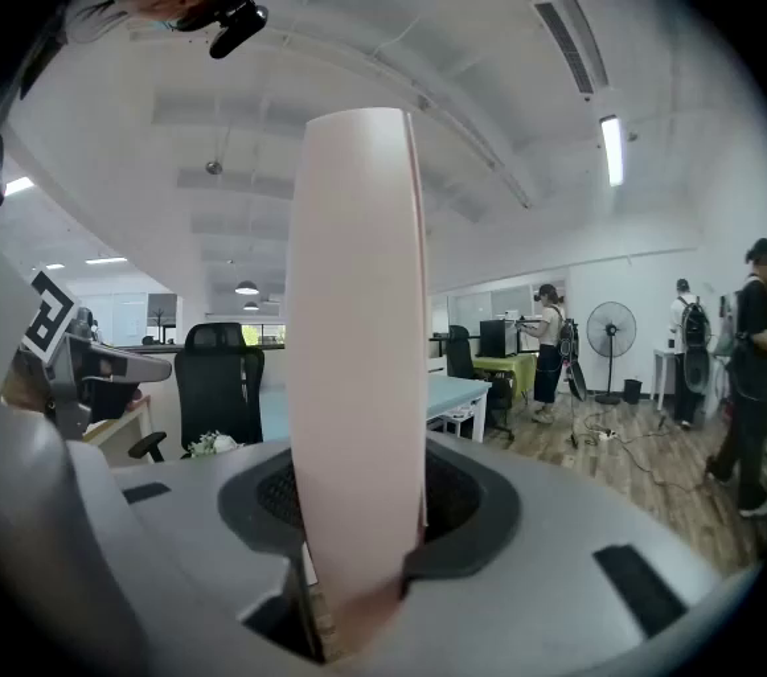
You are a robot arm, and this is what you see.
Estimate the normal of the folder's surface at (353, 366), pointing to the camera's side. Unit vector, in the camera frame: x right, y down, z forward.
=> (0.05, -0.01, -1.00)
